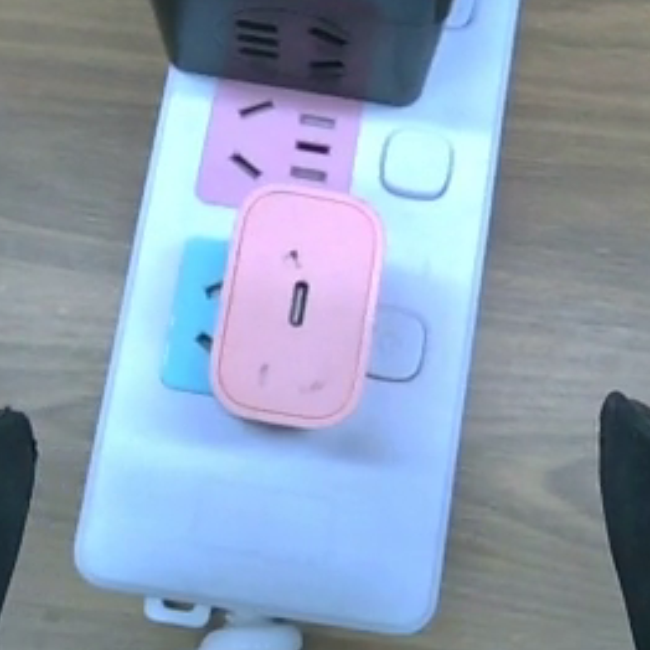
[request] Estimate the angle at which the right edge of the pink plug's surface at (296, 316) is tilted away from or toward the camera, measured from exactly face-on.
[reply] Toward by 1 degree
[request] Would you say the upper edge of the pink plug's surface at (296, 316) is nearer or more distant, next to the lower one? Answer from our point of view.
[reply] More distant
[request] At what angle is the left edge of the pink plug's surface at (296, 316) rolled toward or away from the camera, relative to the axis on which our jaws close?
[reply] Toward by 2 degrees
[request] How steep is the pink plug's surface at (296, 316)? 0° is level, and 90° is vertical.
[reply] 3 degrees
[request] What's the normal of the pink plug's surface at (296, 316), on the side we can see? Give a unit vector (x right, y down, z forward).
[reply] x=0.01, y=-0.18, z=-0.98
